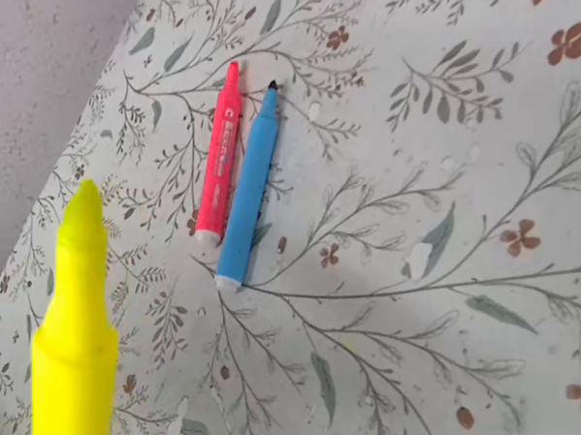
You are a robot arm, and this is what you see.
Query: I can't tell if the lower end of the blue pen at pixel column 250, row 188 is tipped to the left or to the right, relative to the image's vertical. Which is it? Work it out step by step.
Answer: Ends: lower column 226, row 288; upper column 276, row 82
Result: left
